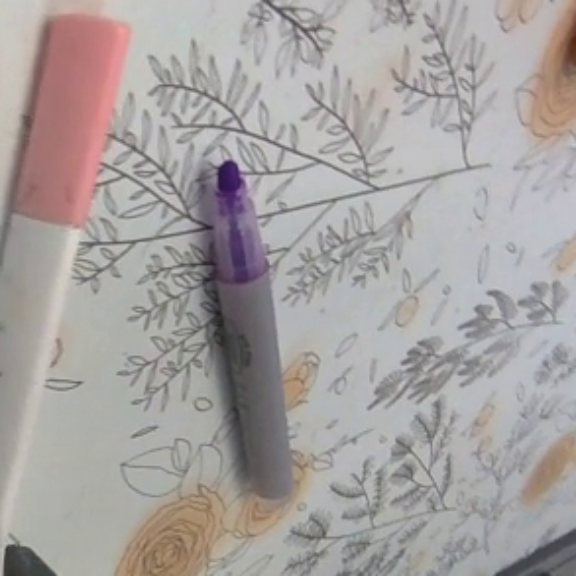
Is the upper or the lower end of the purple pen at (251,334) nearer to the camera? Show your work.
Ends: upper (226,162); lower (274,500)
Axis, lower to upper (right, down, forward): (-0.10, -0.77, -0.64)
Result: the upper end
